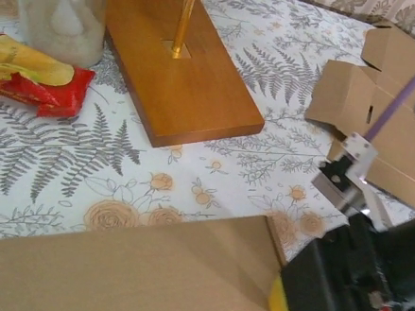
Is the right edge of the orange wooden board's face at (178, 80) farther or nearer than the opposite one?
Farther
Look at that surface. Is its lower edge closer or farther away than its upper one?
Closer
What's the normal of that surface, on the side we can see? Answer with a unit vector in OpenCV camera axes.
(0.25, -0.57, -0.78)
